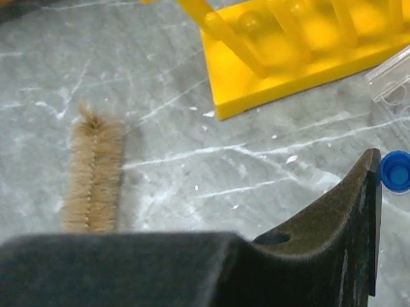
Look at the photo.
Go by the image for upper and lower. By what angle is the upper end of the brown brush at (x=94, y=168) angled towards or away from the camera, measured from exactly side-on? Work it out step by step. Ends: upper (x=102, y=105); lower (x=86, y=233)
Axis, lower to upper (right, down, forward): [0.03, -0.98, 0.19]
Result: 9° away
